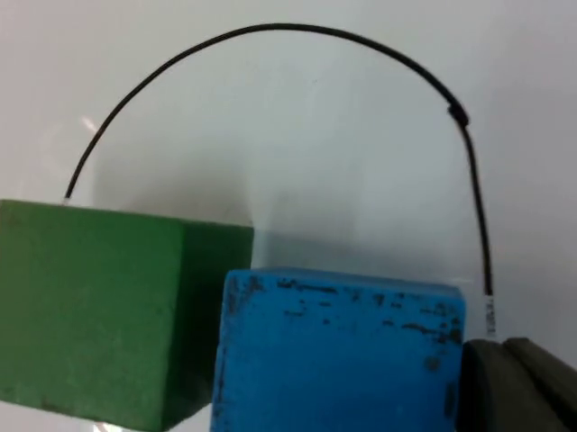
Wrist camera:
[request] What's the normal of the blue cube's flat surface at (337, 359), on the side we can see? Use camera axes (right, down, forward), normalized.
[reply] x=-0.20, y=-0.19, z=-0.96
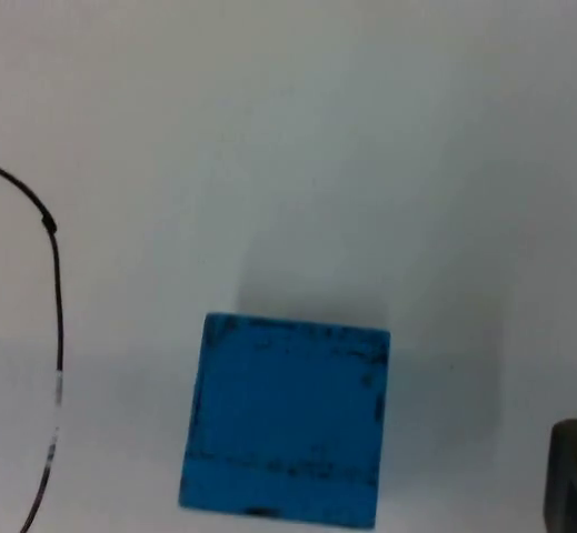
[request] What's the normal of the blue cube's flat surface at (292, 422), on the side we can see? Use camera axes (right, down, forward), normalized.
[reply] x=-0.15, y=-0.24, z=-0.96
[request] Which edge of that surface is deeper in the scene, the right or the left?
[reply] The left edge.
